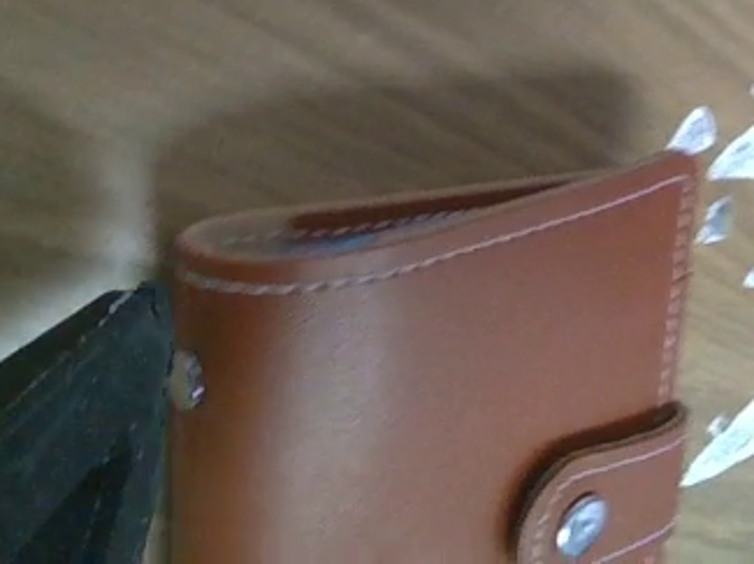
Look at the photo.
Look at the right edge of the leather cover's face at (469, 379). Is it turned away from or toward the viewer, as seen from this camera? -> Away from the viewer
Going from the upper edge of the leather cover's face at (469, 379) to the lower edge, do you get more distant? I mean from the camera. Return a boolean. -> True
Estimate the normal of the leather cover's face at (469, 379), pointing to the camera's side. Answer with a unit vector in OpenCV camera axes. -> x=0.51, y=0.41, z=-0.76
